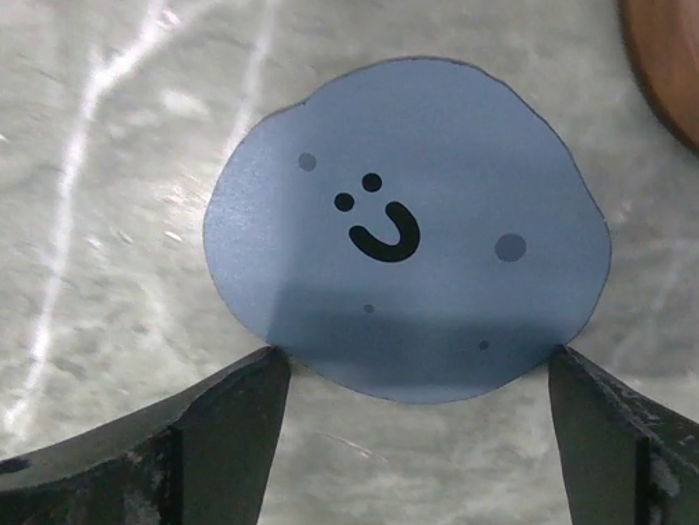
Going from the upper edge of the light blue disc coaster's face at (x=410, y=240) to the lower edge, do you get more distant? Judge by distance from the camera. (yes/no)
yes
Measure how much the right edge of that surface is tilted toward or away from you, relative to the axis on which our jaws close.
0 degrees
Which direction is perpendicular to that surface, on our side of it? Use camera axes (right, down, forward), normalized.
[-0.13, 0.43, -0.89]
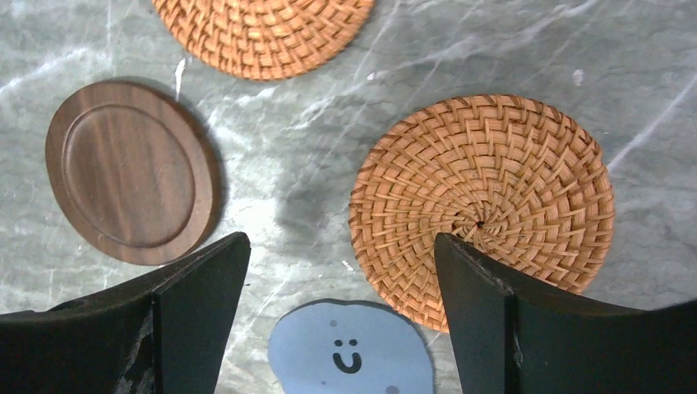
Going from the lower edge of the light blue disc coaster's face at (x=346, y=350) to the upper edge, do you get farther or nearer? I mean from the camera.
nearer
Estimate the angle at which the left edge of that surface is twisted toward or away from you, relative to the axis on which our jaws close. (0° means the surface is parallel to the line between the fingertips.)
away by 8 degrees
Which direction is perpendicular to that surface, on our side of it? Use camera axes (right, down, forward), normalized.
[-0.16, 0.28, -0.95]
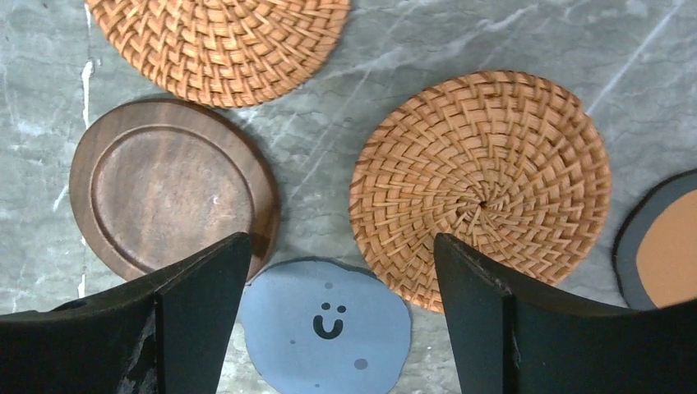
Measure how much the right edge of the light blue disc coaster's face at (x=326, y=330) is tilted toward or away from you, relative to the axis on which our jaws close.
toward by 1 degree
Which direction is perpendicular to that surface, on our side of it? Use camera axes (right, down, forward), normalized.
[-0.03, 0.30, -0.95]
